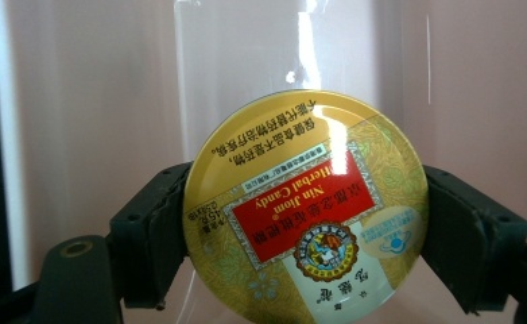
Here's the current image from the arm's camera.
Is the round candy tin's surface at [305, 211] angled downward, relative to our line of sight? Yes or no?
Yes.
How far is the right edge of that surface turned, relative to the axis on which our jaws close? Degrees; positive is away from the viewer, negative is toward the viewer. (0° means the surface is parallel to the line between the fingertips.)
2
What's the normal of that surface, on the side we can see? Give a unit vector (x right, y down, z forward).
x=0.00, y=0.09, z=-1.00
